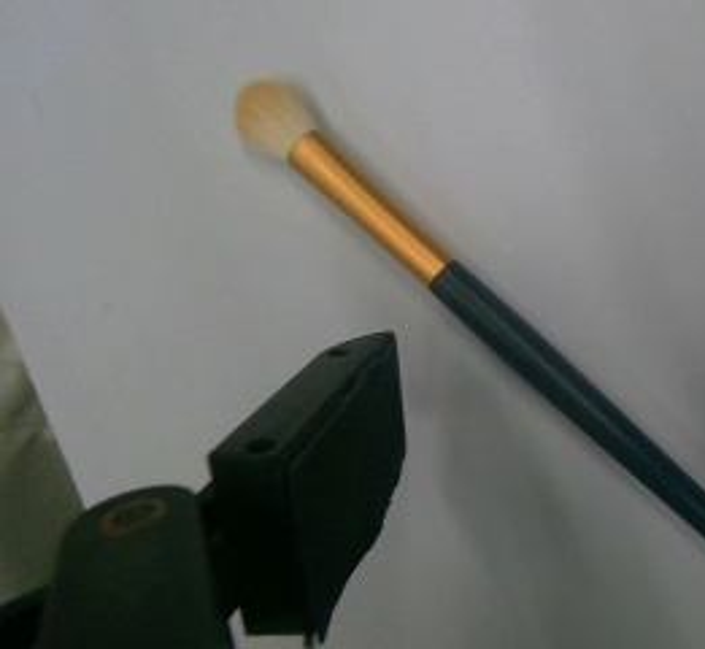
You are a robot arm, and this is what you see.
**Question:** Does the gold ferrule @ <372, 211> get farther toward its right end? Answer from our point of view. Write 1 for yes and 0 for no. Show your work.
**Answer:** Ends: right <439, 273>; left <298, 141>
Axis, left to right (right, down, forward): x=0.70, y=0.69, z=-0.21
Result: 0

